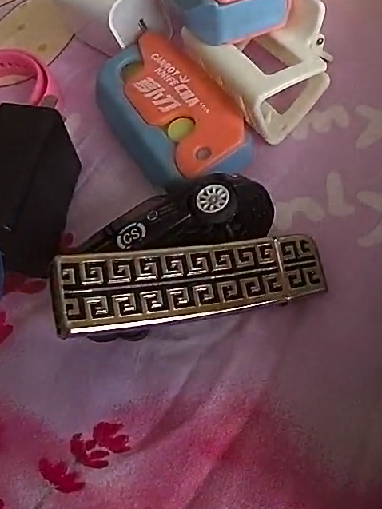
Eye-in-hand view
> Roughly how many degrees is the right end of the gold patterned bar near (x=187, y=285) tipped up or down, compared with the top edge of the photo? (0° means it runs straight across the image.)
9° up
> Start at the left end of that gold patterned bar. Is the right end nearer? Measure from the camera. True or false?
False
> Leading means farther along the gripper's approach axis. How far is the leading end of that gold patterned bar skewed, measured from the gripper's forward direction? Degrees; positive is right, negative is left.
65
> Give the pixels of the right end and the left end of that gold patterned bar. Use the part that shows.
(x=321, y=259) and (x=52, y=302)
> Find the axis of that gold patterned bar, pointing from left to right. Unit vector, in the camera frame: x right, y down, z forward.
(0.90, -0.12, 0.41)
